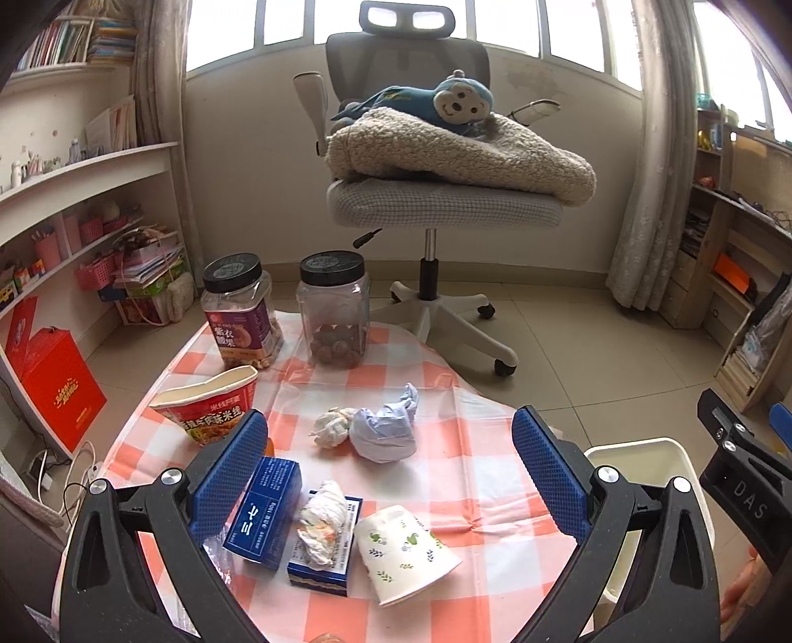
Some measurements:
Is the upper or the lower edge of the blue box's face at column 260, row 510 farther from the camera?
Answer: upper
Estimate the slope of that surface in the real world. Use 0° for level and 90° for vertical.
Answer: 2 deg
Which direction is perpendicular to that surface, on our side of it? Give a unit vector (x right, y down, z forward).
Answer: [0.01, -0.81, -0.58]
